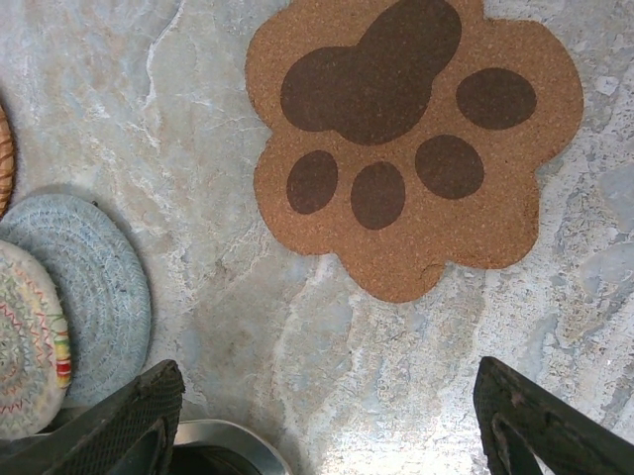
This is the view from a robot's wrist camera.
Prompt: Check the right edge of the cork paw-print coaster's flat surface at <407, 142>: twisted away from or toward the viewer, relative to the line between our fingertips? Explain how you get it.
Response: Normal (right, down, forward): (-0.30, 0.09, -0.95)
Line between the fingertips: (1.00, -0.01, -0.03)
Result: toward

